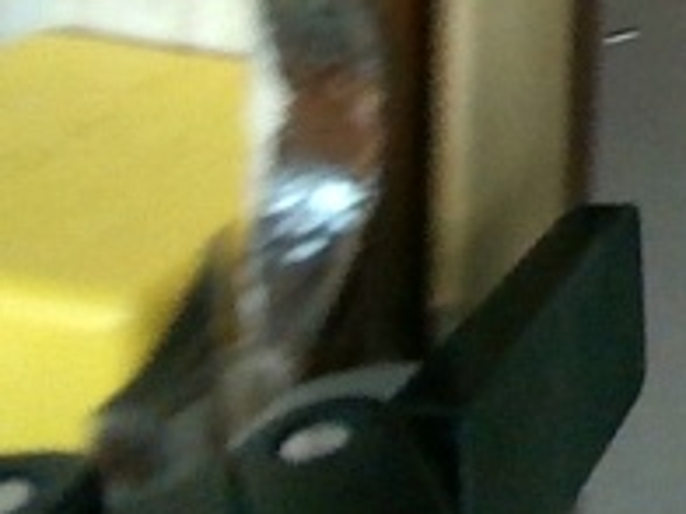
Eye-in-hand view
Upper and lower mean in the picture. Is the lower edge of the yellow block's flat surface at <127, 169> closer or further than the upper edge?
Closer

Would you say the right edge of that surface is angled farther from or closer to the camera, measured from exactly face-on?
Closer

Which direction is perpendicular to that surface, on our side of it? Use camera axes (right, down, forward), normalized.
(-0.25, -0.72, -0.65)

